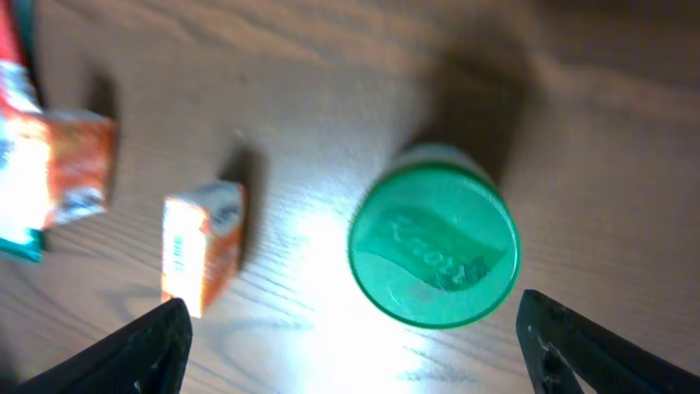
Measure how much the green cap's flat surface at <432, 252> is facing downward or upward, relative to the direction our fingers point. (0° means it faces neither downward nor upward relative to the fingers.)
up by 11 degrees
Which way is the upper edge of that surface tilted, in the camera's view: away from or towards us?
towards
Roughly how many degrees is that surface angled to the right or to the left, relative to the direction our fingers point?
left by 12 degrees
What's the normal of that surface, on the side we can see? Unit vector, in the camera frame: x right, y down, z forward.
x=-0.20, y=0.24, z=-0.95
